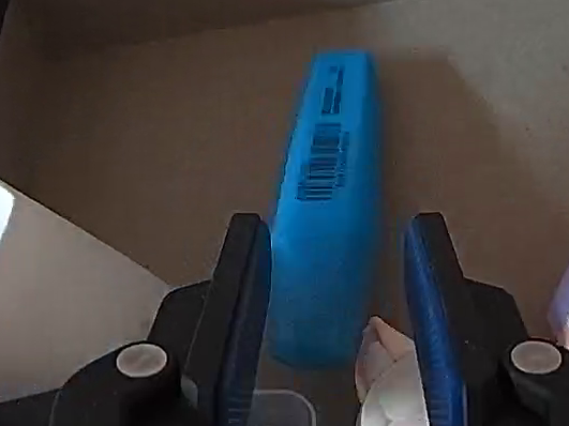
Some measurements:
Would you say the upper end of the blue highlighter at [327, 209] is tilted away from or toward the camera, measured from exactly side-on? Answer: Away from the camera
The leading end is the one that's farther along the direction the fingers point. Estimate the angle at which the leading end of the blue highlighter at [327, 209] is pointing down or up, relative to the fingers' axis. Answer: 26 degrees up
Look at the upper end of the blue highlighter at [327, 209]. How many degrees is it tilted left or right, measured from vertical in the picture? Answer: 6 degrees right
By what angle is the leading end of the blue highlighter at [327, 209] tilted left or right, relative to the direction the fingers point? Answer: 6 degrees right
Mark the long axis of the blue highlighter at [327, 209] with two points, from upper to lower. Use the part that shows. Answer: [344, 49] and [309, 369]
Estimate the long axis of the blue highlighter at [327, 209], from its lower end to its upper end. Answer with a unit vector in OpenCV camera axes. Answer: (0.13, -0.80, 0.58)
